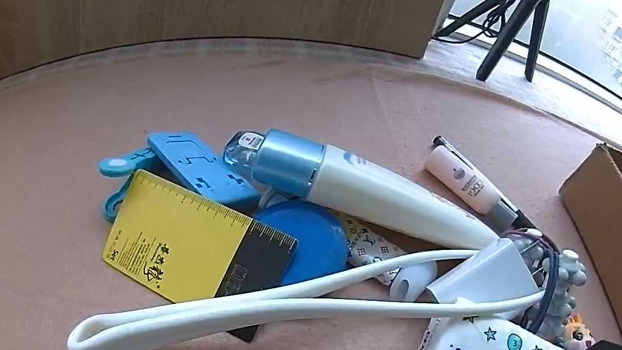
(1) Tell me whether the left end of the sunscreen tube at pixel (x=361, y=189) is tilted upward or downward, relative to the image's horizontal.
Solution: up
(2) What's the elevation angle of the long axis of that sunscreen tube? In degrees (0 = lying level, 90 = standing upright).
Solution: 8 degrees
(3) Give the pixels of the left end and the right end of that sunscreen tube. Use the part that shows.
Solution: (x=227, y=141) and (x=493, y=246)
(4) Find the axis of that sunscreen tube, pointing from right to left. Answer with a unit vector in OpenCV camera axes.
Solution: x=-0.93, y=-0.35, z=-0.04
